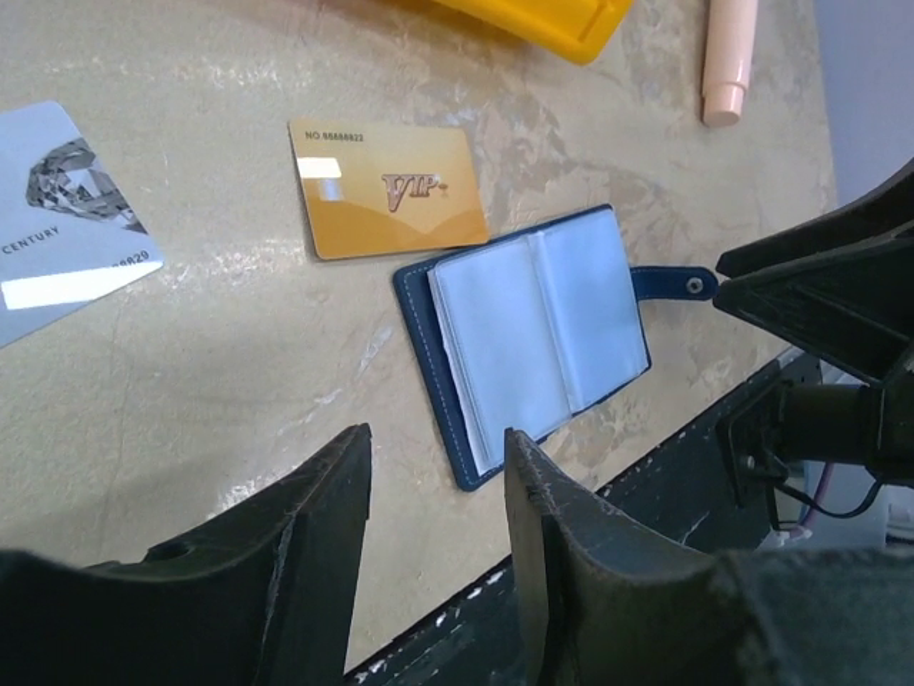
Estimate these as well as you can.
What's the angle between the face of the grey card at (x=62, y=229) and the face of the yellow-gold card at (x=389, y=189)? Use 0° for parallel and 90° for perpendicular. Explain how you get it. Normal (right, down, forward): [0.63, -0.04, -0.77]
Other normal: [0.63, -0.10, -0.77]
Result: 4 degrees
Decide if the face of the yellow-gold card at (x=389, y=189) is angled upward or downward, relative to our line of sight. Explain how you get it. Normal (right, down, forward): [0.63, -0.10, -0.77]
Result: Upward
